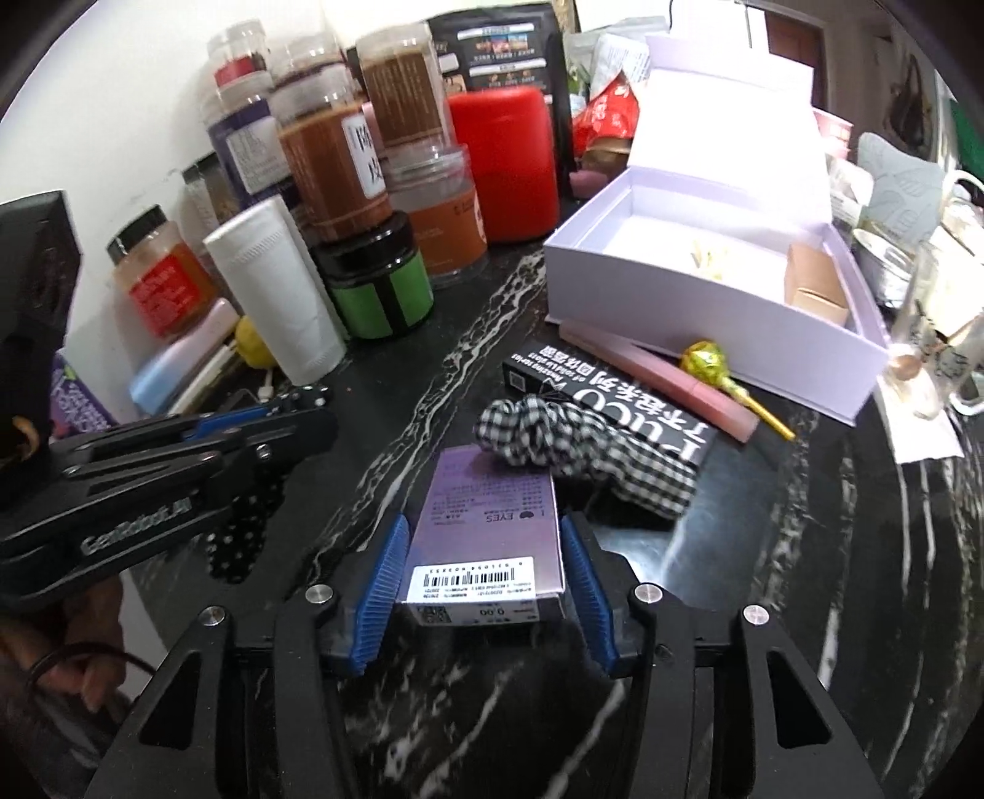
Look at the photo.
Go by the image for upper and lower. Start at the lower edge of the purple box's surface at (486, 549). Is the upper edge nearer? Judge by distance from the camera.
no

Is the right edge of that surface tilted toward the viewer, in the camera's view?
yes

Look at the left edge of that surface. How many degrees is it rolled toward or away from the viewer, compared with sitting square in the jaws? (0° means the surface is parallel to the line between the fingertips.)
away from the viewer by 14°

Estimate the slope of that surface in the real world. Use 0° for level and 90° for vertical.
24°

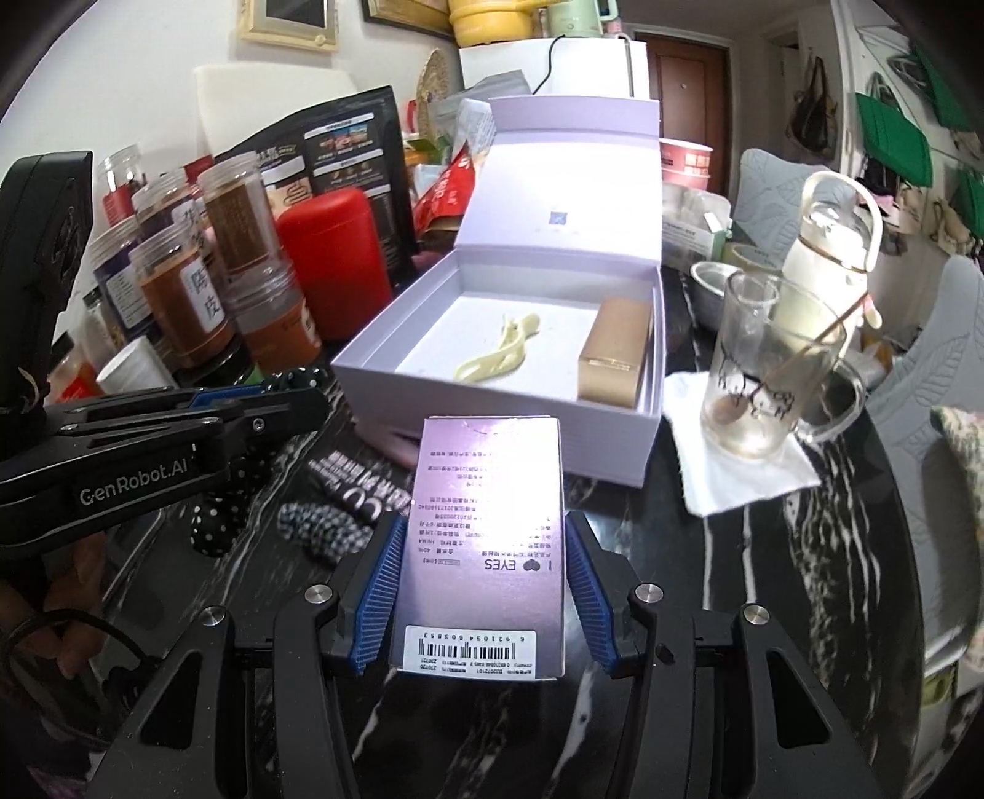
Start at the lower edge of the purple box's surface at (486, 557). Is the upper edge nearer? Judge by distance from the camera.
no

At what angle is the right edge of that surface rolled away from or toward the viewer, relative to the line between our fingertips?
toward the viewer by 5°

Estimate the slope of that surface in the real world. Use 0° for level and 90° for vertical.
9°

